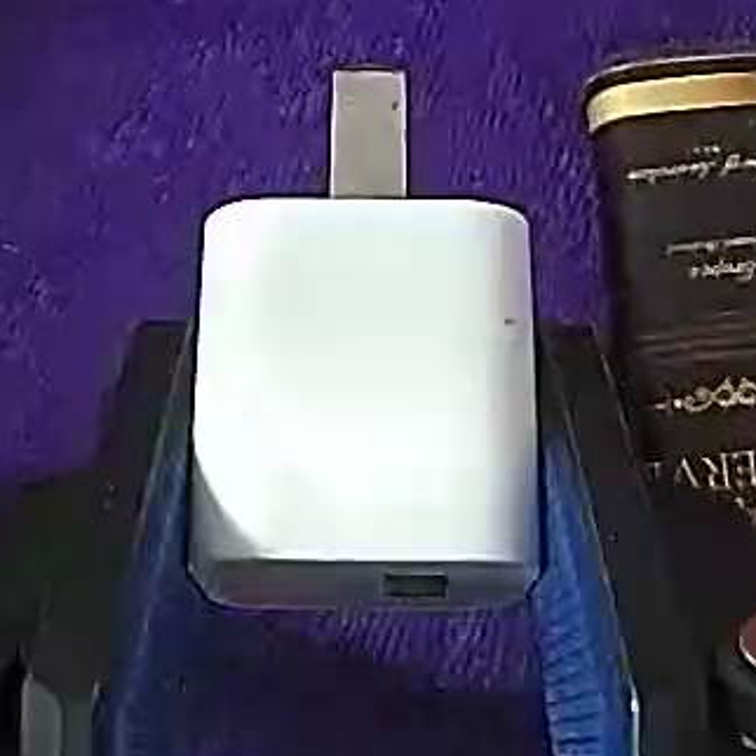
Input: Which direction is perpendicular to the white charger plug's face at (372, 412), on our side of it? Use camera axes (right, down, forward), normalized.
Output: x=-0.01, y=-0.29, z=-0.96
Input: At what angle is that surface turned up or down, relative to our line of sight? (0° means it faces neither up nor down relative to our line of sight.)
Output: Up by 15°
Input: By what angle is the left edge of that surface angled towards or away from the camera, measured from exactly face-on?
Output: Away from the camera by 1°
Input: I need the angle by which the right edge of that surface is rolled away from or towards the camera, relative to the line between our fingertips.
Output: Towards the camera by 1°
